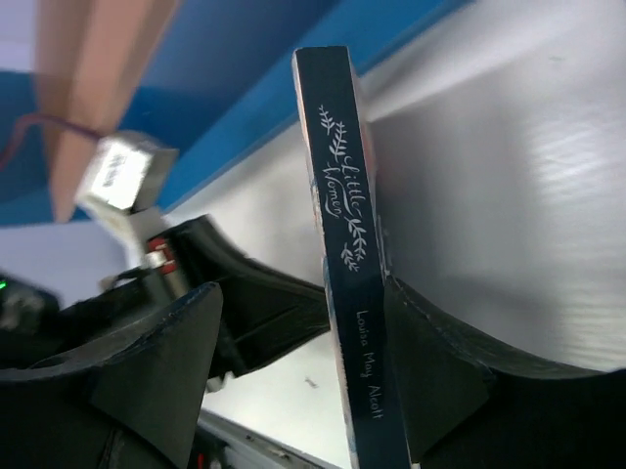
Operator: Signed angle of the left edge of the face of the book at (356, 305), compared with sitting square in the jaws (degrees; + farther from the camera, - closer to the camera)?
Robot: -4
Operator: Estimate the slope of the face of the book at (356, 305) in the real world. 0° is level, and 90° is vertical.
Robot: 56°
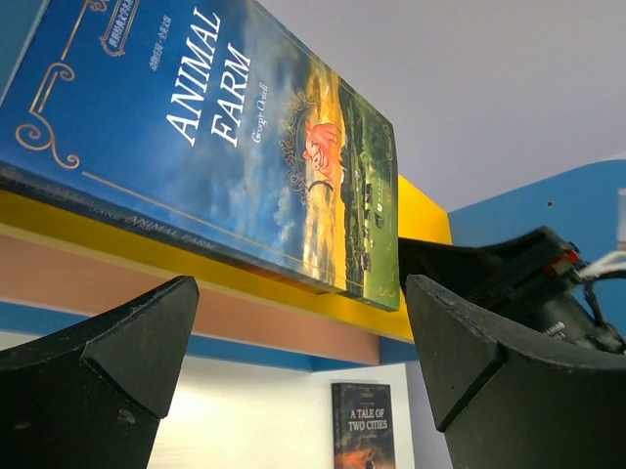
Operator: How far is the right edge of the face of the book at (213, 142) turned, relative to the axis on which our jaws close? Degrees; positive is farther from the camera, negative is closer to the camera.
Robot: 45
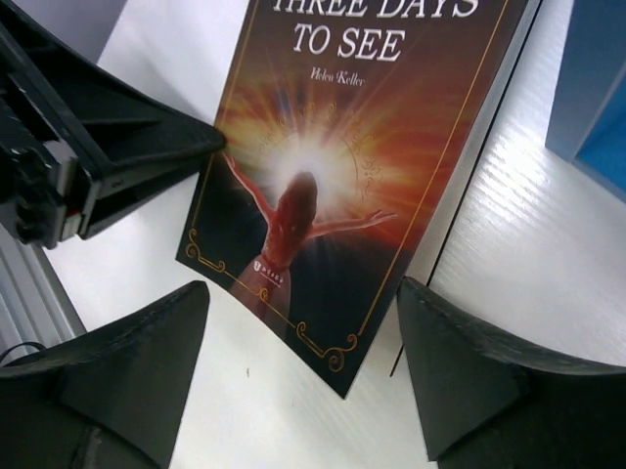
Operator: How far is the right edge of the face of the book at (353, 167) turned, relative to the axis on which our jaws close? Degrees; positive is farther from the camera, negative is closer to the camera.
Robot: -31
